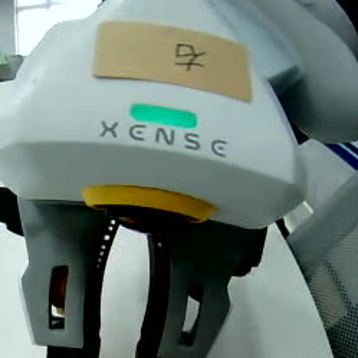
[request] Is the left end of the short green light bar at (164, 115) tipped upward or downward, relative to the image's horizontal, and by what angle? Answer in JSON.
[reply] {"direction": "up", "degrees": 9}
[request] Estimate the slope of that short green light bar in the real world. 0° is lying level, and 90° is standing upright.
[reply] 1°
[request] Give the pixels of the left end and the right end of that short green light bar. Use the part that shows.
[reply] (131, 111) and (197, 122)
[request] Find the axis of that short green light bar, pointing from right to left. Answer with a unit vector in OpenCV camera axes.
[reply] [-0.98, -0.17, -0.12]
